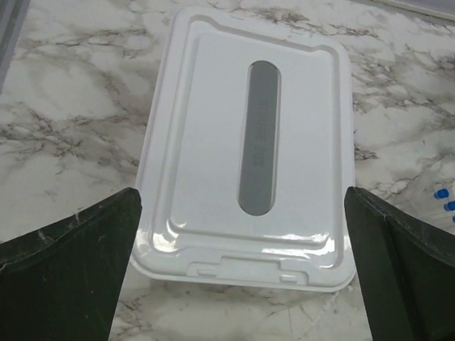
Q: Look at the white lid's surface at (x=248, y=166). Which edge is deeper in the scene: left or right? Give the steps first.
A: Normal (right, down, forward): x=0.17, y=-0.29, z=-0.94
Result: right
